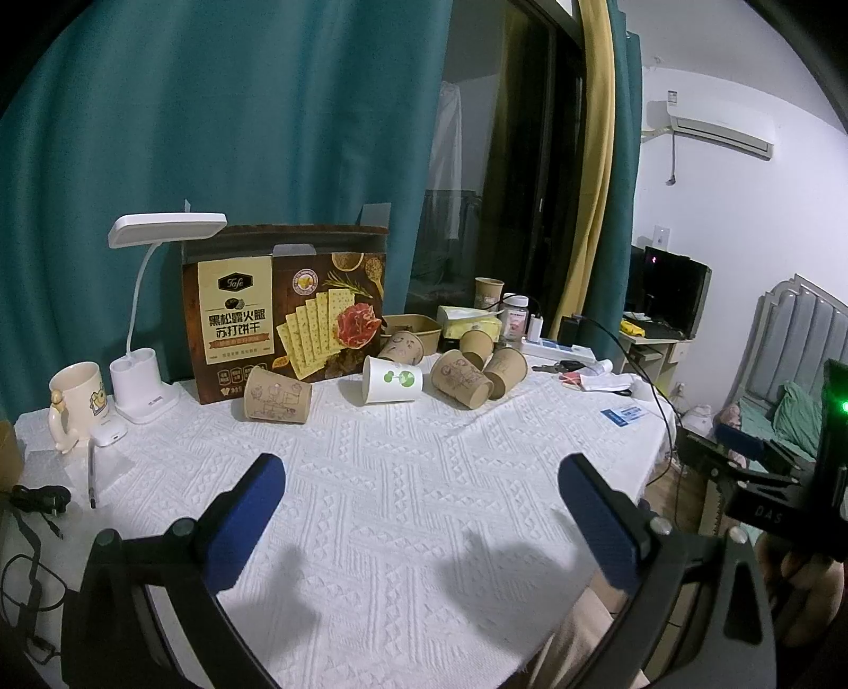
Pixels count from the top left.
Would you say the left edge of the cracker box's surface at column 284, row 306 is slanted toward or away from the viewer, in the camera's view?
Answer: Toward
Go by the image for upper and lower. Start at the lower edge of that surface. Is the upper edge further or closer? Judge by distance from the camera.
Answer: Closer
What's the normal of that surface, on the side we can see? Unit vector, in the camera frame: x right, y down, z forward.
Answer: x=0.62, y=0.33, z=-0.72
